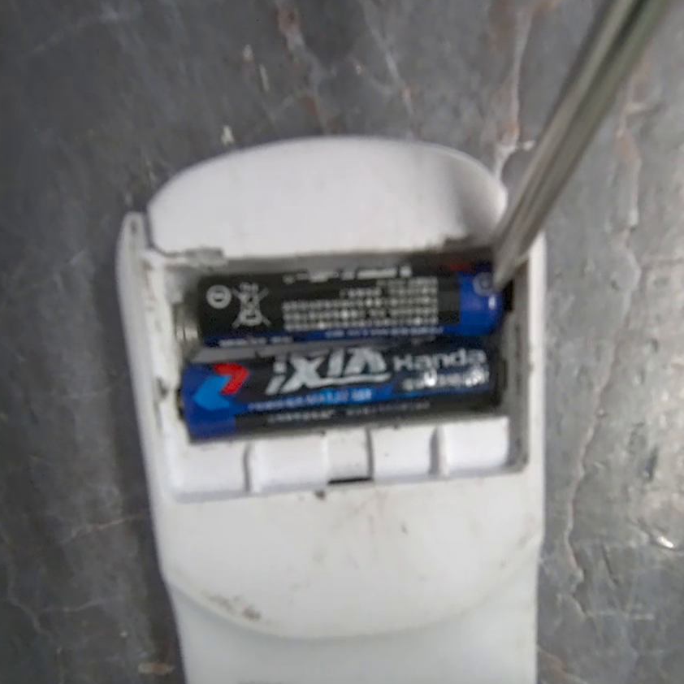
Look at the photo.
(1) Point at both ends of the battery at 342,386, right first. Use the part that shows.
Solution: 501,366 and 181,407
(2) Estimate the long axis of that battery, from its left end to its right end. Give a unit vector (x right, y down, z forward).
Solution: (0.99, -0.12, 0.04)
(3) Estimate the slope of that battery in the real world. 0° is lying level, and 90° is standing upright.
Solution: 6°
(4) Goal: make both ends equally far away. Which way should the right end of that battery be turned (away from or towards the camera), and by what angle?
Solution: turn it towards the camera by 2°
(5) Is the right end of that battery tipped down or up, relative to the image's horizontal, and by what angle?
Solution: up by 7°
